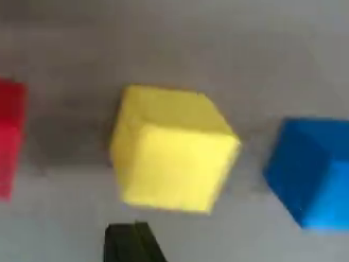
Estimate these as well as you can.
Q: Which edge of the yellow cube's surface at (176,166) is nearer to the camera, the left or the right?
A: Left.
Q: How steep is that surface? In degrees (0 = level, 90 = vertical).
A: 2°.
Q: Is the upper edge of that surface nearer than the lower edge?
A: Yes.
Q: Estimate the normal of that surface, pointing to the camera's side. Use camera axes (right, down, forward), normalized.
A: (0.26, 0.51, -0.82)
